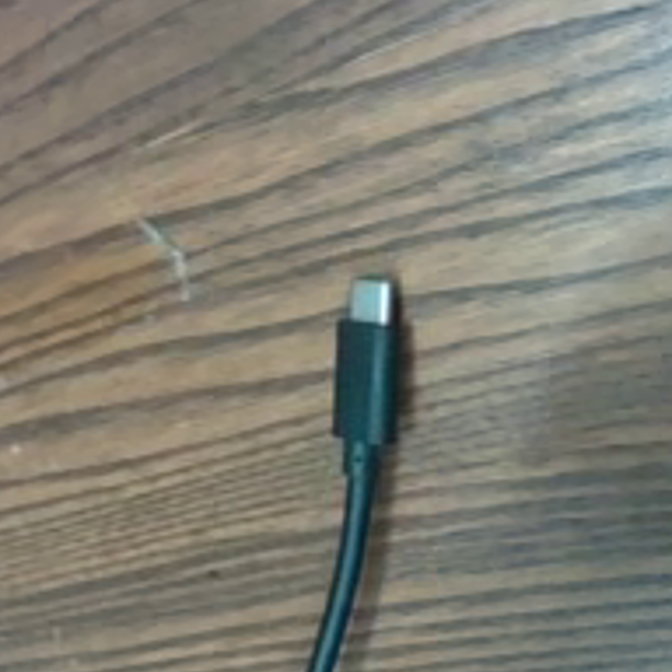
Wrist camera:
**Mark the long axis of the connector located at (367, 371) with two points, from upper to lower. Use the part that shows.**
(373, 276) and (362, 464)

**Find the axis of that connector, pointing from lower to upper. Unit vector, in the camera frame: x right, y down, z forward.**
[0.07, -1.00, 0.02]

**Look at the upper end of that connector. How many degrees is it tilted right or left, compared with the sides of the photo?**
Right by 3°.

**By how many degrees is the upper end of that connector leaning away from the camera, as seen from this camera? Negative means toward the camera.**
0

